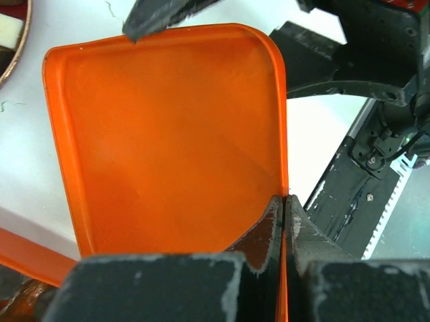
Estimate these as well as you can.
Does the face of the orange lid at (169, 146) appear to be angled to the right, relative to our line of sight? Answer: no
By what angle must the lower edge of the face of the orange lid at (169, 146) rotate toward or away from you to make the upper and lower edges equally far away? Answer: turn it toward me by 11 degrees
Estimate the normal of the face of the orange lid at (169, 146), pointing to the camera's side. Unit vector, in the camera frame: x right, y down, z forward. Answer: x=-0.53, y=0.19, z=-0.83
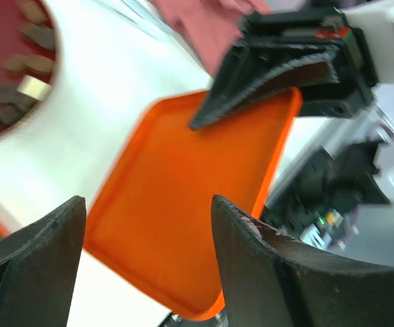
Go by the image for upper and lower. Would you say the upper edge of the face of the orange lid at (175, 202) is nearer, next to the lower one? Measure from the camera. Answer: no
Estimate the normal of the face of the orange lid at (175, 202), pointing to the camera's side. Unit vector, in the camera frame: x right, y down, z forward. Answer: x=-0.52, y=-0.51, z=-0.69
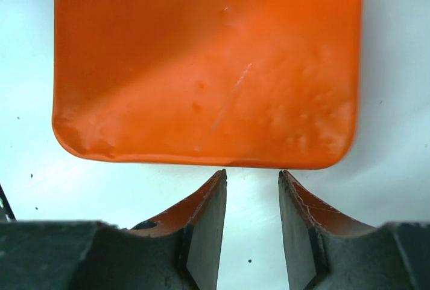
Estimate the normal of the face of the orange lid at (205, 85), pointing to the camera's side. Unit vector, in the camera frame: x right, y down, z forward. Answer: x=-0.22, y=-0.01, z=-0.98
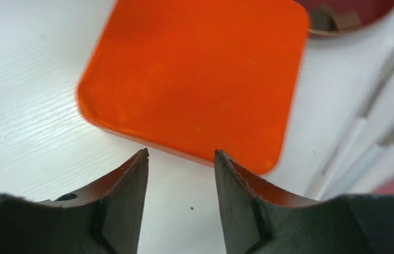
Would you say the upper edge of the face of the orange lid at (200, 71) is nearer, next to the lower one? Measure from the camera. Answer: no
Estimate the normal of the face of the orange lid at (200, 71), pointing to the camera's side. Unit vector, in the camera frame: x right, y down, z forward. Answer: x=0.20, y=-0.16, z=-0.97
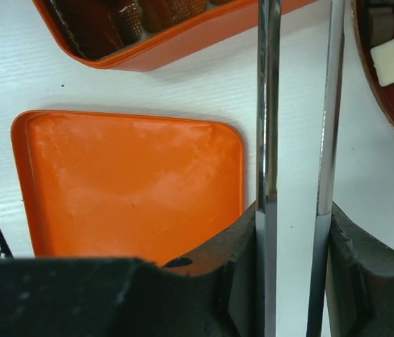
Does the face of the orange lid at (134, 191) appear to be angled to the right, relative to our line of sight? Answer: no
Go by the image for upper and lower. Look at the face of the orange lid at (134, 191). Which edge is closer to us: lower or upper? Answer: the upper edge
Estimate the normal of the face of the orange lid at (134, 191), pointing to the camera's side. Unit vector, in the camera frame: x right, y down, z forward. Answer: x=-0.33, y=0.27, z=-0.91
